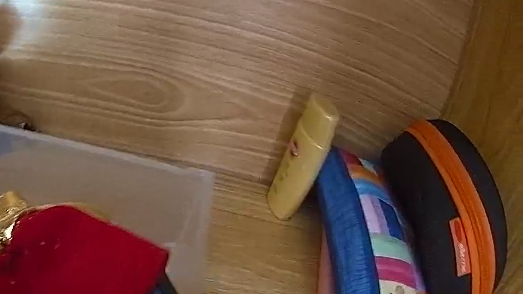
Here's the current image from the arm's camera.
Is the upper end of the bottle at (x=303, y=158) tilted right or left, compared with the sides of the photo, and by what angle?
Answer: Right by 23 deg.
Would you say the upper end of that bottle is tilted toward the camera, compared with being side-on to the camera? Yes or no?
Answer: Yes.
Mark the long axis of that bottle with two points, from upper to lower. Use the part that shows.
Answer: (x=326, y=98) and (x=276, y=216)
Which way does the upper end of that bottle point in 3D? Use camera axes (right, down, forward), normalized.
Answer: (0.33, -0.82, -0.46)
